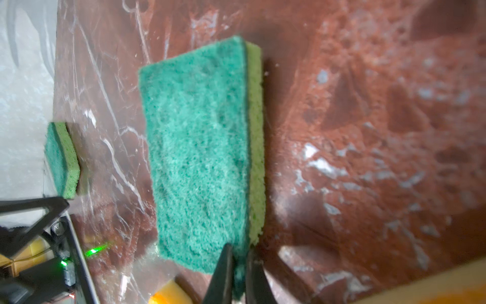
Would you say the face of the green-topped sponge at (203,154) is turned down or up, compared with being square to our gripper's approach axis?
up
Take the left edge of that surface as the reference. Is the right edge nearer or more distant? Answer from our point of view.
nearer
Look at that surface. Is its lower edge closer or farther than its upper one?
farther
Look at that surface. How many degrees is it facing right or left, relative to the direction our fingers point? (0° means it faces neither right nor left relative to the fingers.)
left by 31 degrees
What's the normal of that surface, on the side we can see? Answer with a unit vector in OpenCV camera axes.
x=-0.44, y=0.10, z=-0.89
